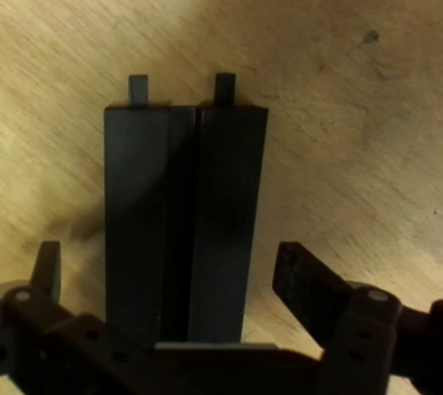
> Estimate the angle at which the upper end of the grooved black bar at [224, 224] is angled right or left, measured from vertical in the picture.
5 degrees right
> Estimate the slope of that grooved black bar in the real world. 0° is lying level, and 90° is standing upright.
1 degree
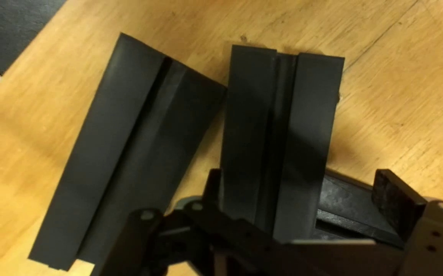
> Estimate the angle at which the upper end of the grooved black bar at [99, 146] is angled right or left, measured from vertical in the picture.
23 degrees right
